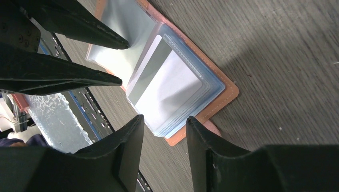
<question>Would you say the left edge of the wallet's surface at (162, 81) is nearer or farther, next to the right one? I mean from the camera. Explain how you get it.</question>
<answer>Normal (right, down, forward): (-0.59, 0.37, -0.72)
Result: farther</answer>
